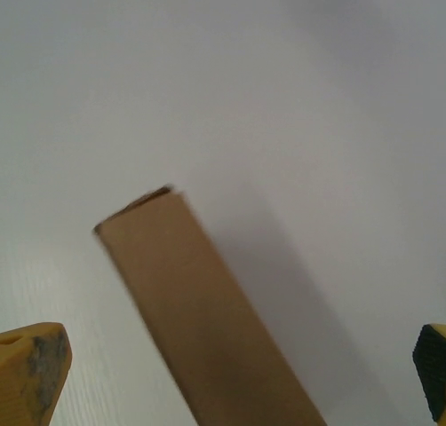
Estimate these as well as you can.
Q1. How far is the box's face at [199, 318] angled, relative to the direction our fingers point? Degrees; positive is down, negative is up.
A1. -45

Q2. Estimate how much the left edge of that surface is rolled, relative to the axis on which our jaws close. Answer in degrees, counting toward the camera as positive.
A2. 5

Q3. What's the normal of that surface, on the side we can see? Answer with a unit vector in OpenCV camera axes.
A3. [0.03, -0.32, -0.95]

